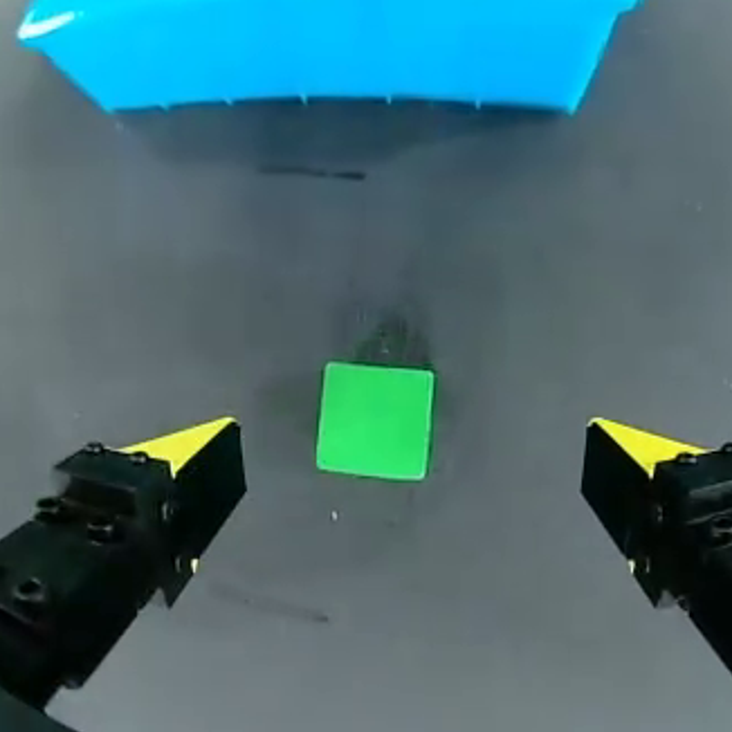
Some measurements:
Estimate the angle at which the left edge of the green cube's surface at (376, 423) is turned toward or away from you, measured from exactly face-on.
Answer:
7 degrees away
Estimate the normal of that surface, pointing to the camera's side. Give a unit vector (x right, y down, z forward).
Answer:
(-0.14, -0.06, -0.99)
